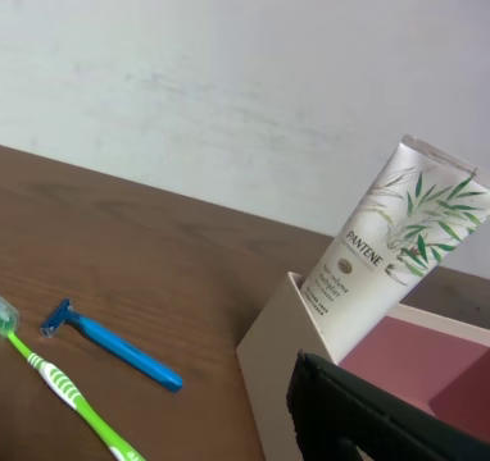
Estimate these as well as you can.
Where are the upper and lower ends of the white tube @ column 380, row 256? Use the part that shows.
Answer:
column 462, row 153 and column 311, row 344
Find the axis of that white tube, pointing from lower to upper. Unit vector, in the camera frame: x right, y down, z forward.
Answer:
(0.43, -0.82, -0.37)
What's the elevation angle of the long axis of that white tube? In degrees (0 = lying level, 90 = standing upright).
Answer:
89°
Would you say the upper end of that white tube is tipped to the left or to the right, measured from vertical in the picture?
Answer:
right
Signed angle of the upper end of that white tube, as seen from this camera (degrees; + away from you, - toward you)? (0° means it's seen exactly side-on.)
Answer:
-18
